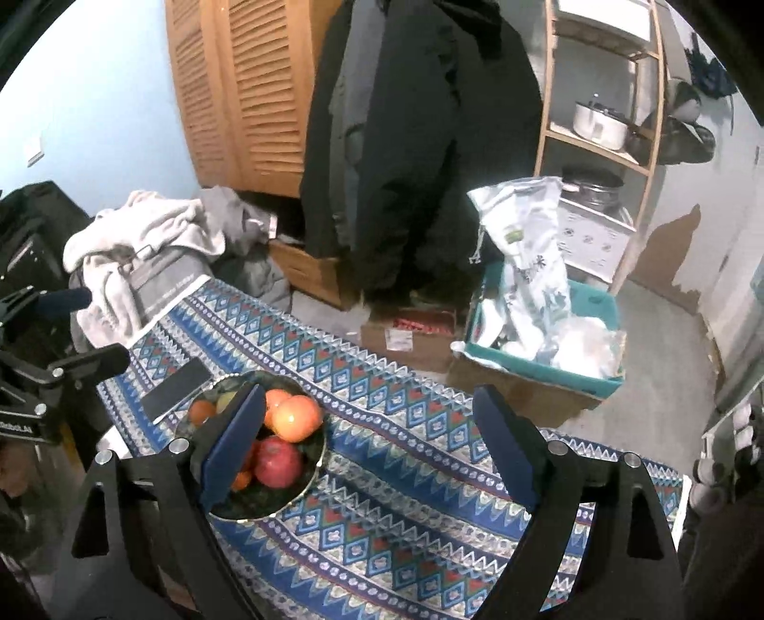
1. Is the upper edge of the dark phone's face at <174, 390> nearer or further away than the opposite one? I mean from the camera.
further away
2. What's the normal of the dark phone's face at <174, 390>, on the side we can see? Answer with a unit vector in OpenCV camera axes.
[0.03, -0.72, -0.69]
